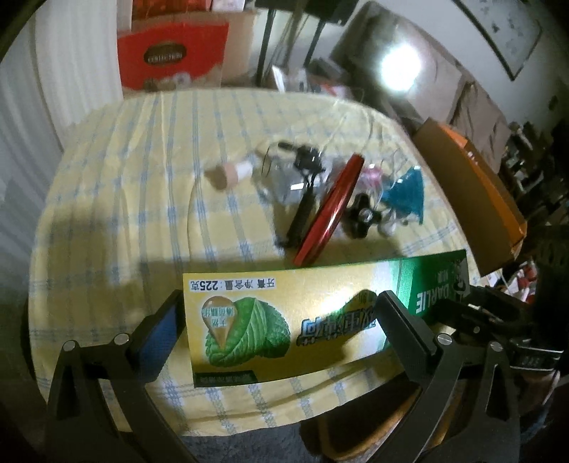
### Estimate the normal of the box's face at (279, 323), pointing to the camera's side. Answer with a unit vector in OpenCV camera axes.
x=0.30, y=-0.09, z=-0.95

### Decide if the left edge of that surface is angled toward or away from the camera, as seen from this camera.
Toward the camera.

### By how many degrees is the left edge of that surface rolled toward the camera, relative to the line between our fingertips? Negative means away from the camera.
16

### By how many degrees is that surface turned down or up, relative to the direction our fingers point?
Up by 21 deg.

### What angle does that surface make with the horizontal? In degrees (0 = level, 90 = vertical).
21 deg.

